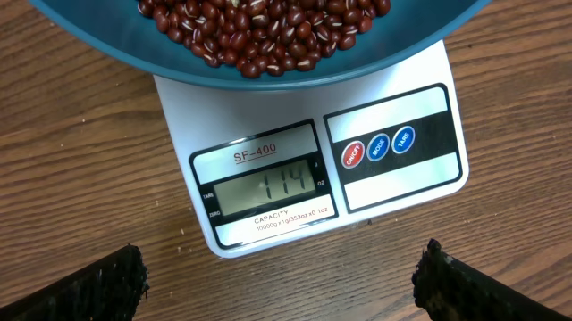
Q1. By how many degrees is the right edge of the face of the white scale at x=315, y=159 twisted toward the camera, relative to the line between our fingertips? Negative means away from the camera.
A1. -4

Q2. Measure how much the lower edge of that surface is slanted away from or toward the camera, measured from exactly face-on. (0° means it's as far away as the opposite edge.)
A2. 7 degrees away from the camera.

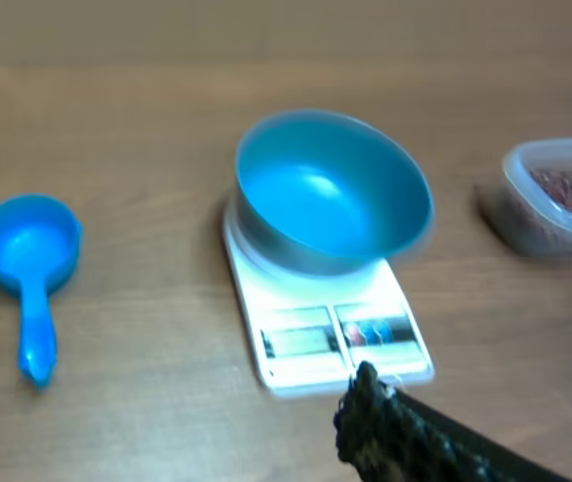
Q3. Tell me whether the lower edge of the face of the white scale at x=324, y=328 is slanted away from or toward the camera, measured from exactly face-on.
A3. Toward the camera.

